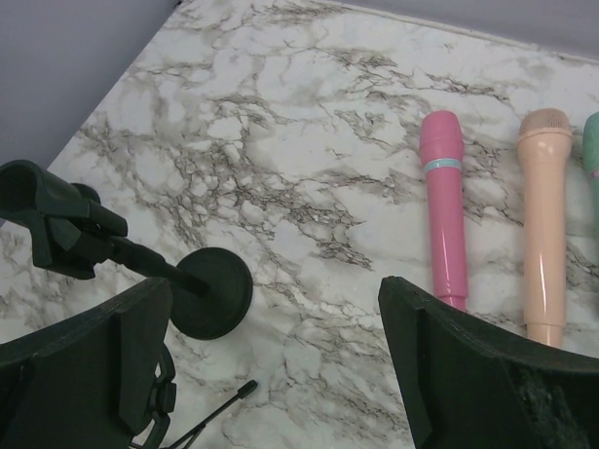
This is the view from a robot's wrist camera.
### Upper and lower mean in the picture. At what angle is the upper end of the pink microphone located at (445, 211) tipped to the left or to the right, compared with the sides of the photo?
5° left

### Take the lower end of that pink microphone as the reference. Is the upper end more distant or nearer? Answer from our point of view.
more distant

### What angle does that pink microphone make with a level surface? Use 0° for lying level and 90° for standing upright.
4°

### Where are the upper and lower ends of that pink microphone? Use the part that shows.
(436, 111) and (453, 310)

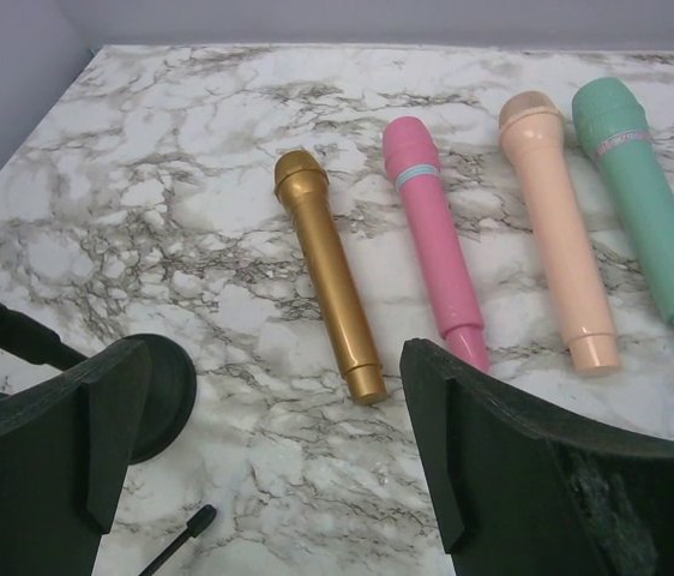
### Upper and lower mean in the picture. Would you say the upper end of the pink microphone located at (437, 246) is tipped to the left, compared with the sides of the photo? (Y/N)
Y

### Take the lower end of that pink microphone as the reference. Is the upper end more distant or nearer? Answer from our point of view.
more distant

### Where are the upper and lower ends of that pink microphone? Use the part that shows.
(398, 118) and (475, 373)

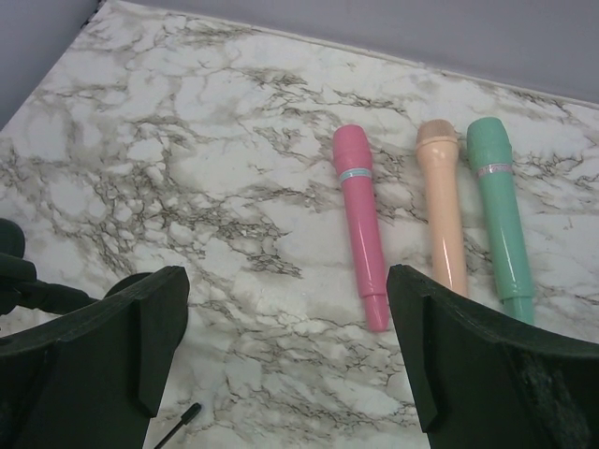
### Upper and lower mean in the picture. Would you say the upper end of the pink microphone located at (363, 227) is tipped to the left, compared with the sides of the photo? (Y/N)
Y

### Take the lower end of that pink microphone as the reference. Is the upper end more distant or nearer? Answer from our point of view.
more distant

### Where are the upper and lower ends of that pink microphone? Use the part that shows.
(347, 125) and (379, 331)

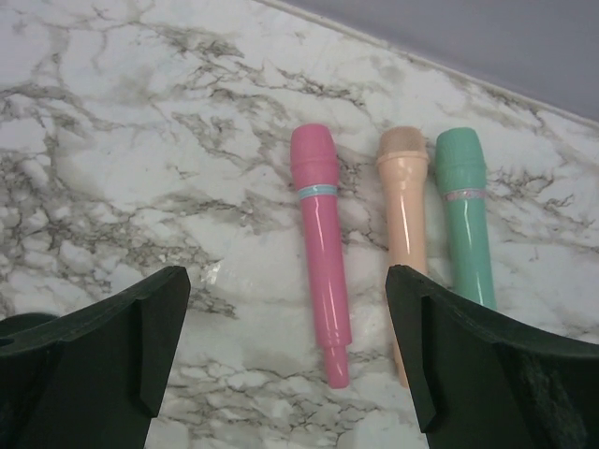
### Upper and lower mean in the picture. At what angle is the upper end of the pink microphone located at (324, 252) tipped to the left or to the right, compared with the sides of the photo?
6° left

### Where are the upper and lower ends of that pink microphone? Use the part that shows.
(310, 123) and (338, 388)

